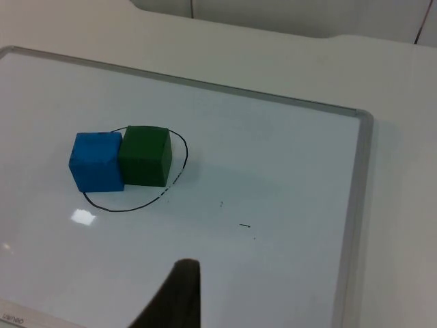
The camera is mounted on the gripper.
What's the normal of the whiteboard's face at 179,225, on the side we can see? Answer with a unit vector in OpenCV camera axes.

[-0.01, -0.68, -0.73]

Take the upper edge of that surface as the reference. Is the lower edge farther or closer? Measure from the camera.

Closer.

